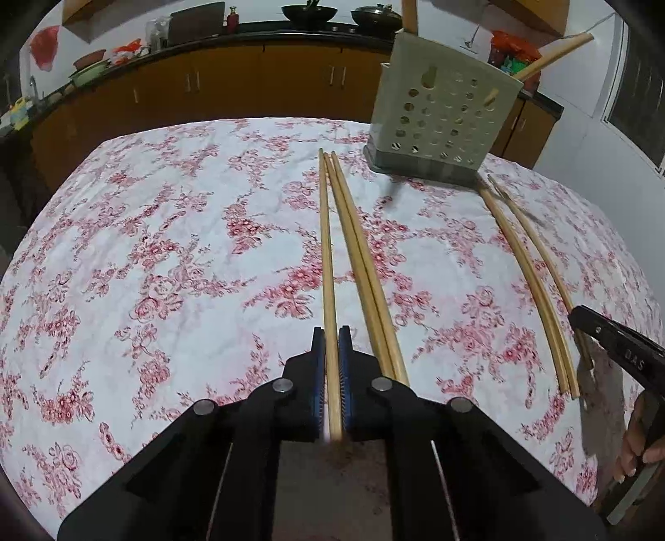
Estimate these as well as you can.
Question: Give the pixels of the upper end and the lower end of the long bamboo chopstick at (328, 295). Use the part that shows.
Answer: (321, 148) and (337, 441)

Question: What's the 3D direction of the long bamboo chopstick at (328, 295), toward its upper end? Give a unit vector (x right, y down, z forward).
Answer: [-0.05, -0.79, 0.61]

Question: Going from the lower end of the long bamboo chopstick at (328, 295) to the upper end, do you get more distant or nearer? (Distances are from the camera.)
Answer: more distant

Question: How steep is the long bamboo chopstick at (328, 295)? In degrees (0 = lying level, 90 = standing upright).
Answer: 1°

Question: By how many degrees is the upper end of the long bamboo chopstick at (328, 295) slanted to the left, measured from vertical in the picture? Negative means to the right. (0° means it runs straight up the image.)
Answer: 3

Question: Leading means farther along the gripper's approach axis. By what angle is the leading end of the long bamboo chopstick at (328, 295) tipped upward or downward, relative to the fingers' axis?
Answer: 37° upward

